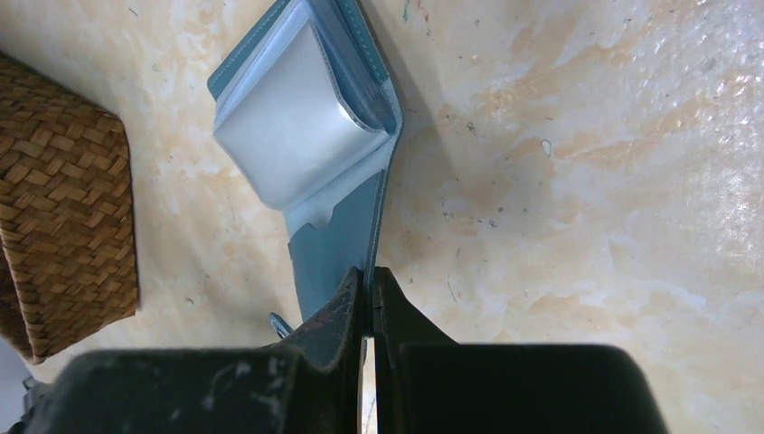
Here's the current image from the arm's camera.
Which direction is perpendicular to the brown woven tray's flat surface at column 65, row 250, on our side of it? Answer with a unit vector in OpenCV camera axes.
[0.84, 0.44, -0.30]

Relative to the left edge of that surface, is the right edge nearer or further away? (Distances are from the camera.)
further away

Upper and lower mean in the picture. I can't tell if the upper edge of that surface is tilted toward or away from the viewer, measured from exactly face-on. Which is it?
toward

